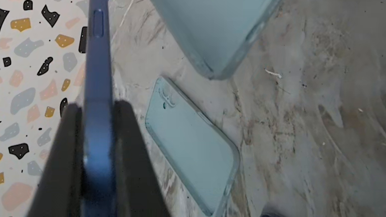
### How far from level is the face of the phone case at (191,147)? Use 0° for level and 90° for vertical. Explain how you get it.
Normal (right, down, forward): [-0.76, -0.04, -0.65]
Up: [-0.75, -0.07, -0.66]
Result: 1°.

